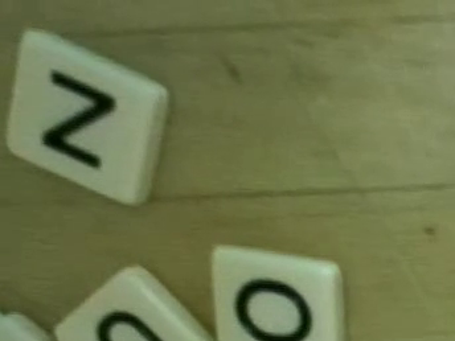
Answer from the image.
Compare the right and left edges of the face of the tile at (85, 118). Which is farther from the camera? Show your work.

Normal (right, down, forward): [-0.51, 0.12, -0.85]
Result: Left

